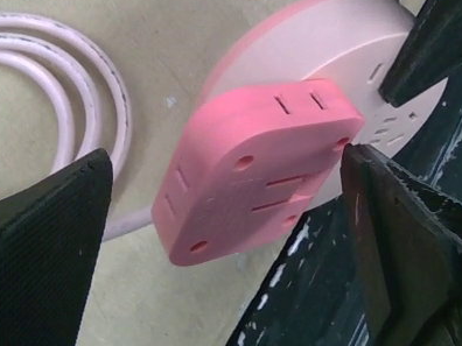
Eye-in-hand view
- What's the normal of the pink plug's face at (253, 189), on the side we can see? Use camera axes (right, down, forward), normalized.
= [0.42, 0.77, -0.48]
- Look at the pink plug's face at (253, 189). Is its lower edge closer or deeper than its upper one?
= Deeper.
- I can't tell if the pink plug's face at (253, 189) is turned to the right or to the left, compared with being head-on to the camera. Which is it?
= To the right.
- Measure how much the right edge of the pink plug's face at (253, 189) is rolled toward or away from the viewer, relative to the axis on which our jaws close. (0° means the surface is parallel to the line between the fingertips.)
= 27° away from the viewer.
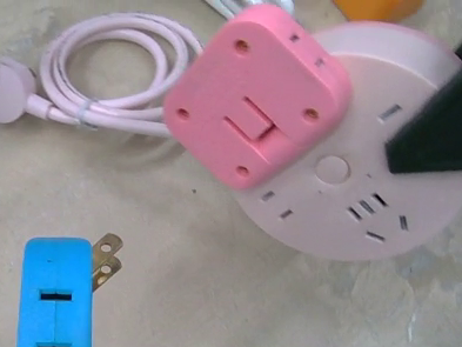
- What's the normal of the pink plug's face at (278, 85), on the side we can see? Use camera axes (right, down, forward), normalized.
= [-0.35, 0.49, -0.80]
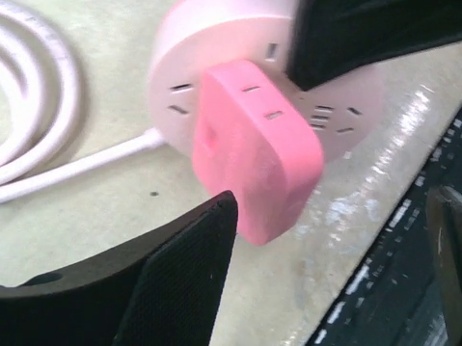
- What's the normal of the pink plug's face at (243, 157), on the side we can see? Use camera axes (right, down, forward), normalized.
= [-0.83, 0.40, -0.40]
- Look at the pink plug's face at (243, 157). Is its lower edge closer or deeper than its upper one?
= Deeper.
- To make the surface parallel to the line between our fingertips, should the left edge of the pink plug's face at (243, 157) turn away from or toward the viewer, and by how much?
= Turn it 42° toward the viewer.
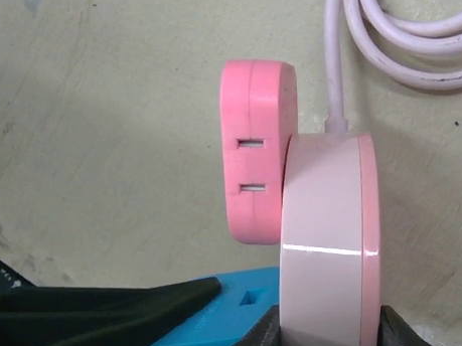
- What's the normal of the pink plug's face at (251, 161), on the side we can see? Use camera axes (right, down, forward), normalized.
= [-0.19, 0.20, -0.96]
